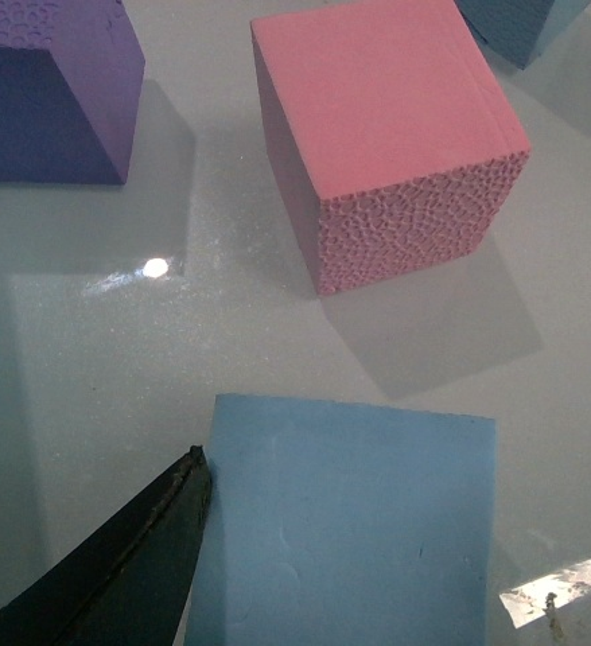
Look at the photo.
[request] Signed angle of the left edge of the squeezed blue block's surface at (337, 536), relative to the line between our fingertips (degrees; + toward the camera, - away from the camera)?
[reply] 2
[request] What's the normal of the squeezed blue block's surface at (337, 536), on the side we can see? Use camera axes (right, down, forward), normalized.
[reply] x=-0.07, y=-0.36, z=-0.93
